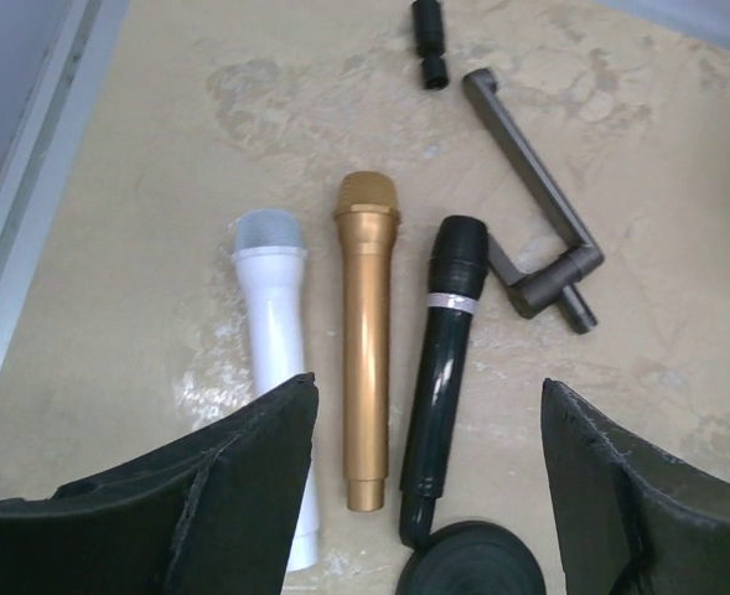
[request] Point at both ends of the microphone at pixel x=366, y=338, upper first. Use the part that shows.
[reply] x=367, y=172 and x=365, y=511
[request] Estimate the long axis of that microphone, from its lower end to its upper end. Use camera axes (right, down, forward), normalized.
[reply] (0.01, -0.99, 0.12)
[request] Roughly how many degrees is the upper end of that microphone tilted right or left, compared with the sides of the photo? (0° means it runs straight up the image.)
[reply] 0°
